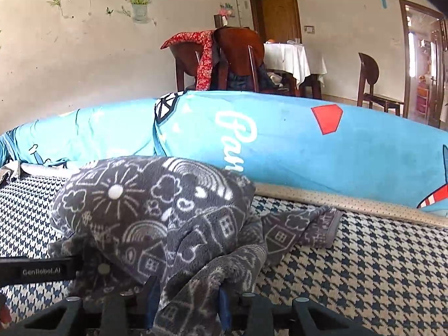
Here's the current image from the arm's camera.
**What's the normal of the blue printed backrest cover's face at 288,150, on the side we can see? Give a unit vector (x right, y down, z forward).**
x=-0.29, y=0.10, z=-0.95

